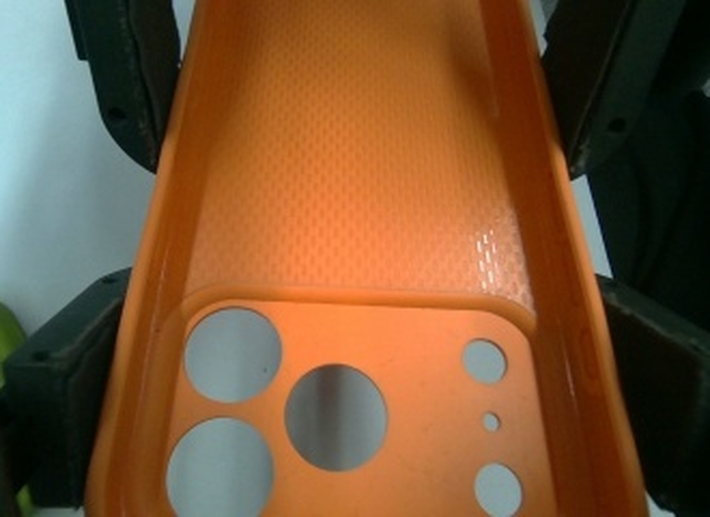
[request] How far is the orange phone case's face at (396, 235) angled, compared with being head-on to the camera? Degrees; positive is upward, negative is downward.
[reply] 27
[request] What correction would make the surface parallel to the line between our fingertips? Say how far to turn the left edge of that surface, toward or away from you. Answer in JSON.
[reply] {"turn": "away", "degrees": 1}
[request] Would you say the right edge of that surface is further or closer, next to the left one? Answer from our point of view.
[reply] Further.
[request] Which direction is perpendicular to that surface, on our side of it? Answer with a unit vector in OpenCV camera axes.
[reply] (0.10, -0.40, -0.91)
